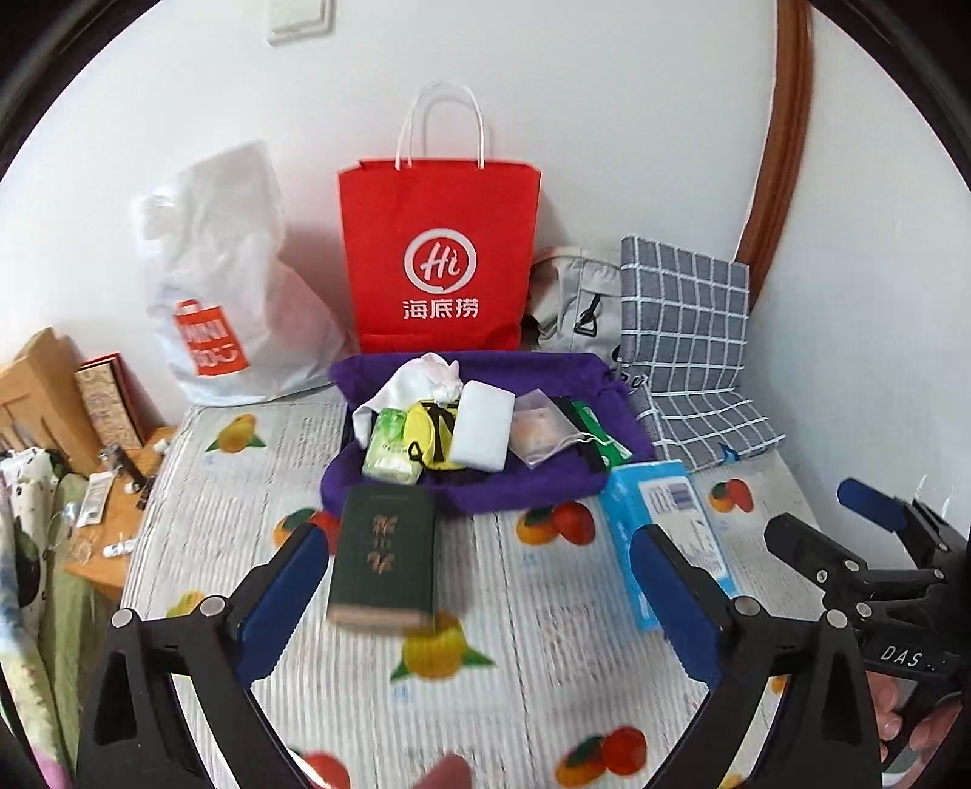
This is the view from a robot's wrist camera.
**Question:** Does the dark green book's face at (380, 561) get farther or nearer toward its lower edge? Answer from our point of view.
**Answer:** Nearer

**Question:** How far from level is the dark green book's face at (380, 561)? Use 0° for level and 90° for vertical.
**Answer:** 1 deg

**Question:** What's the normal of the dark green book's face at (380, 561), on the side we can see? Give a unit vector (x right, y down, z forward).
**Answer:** (0.08, -0.73, -0.68)

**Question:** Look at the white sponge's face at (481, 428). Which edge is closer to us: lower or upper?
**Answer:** Lower

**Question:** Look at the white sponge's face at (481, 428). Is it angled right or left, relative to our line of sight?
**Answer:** Right

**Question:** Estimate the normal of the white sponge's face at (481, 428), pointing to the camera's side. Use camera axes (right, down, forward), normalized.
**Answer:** (0.24, -0.31, -0.92)

